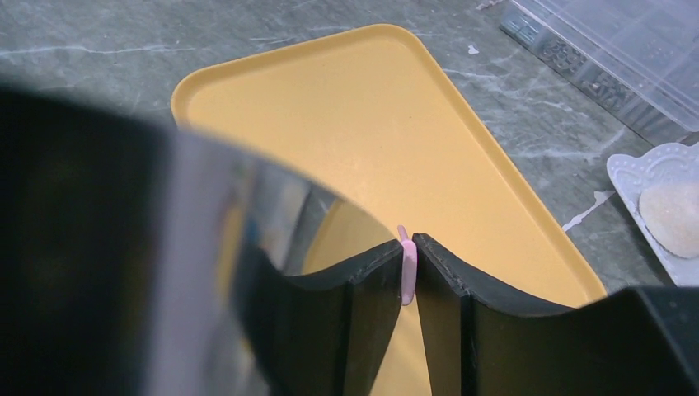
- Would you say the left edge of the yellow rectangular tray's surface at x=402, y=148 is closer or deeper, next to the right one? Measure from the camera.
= closer
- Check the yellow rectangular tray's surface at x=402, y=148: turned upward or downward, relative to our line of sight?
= up
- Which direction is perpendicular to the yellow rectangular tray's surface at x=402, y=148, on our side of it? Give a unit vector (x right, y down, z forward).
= (0.08, -0.44, -0.90)
